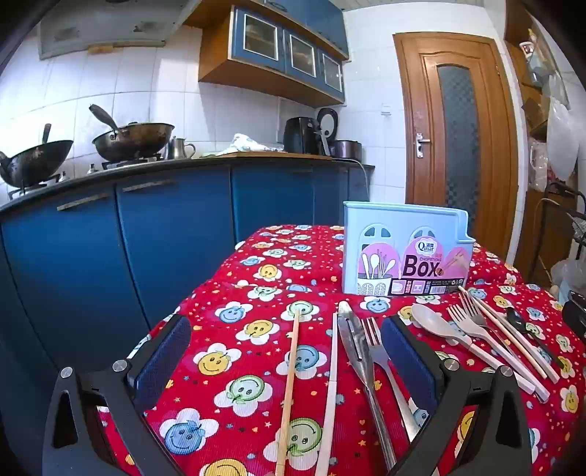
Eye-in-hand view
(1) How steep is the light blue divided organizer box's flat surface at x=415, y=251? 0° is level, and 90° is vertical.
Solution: 85 deg
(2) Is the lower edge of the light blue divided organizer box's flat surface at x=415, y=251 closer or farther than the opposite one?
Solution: farther
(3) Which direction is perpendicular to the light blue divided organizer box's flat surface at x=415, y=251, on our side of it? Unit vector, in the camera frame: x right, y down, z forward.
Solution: [-0.13, 0.21, -0.97]
